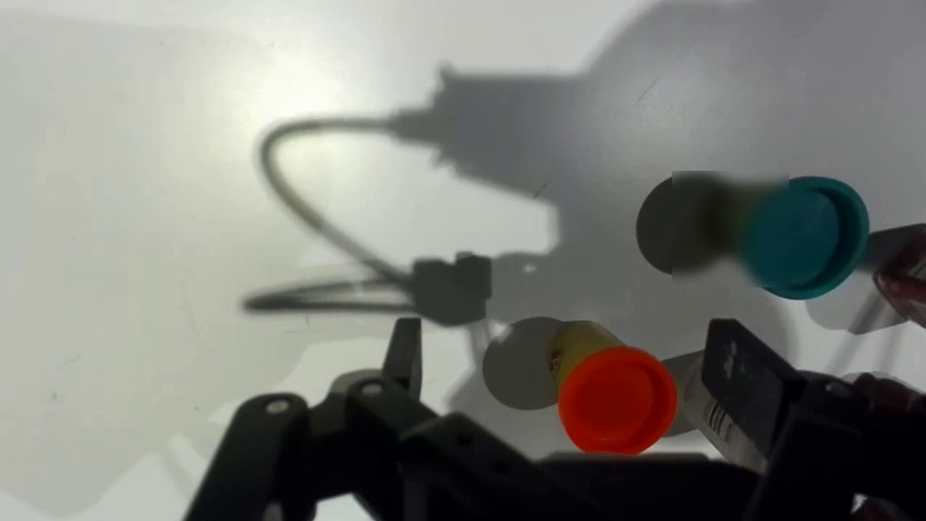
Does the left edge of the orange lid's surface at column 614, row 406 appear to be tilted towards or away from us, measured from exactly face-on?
Towards
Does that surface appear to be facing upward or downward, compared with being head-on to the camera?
Down
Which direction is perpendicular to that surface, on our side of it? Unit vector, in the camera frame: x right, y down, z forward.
x=0.11, y=0.22, z=-0.97
